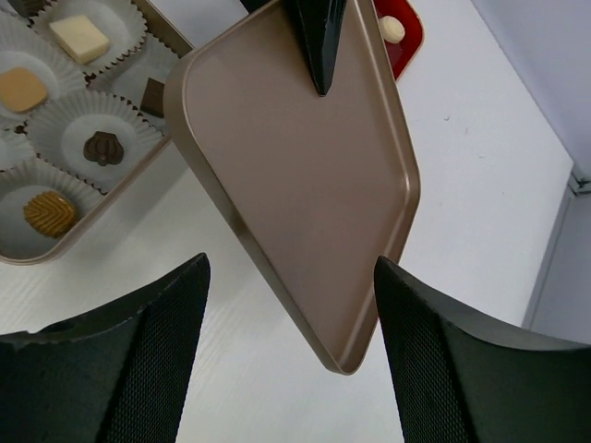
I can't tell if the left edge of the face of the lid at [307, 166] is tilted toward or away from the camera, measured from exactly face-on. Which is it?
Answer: Toward the camera.
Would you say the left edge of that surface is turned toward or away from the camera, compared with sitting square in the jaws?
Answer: Toward the camera.
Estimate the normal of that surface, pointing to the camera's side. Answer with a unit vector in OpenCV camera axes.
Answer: x=0.81, y=0.00, z=-0.59
